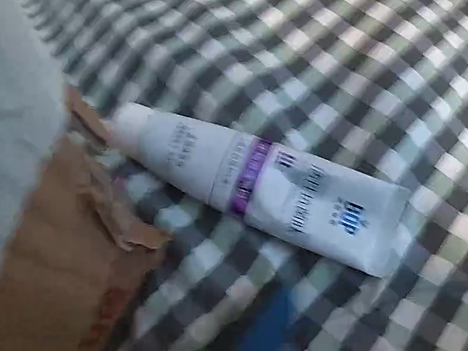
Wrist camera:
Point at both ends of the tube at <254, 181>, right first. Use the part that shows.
<404, 237> and <111, 120>
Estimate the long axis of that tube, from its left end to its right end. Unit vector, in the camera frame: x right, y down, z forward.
[0.89, 0.35, -0.30]
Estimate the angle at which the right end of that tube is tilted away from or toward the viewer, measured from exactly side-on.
17 degrees toward
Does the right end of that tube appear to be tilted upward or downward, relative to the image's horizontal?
down
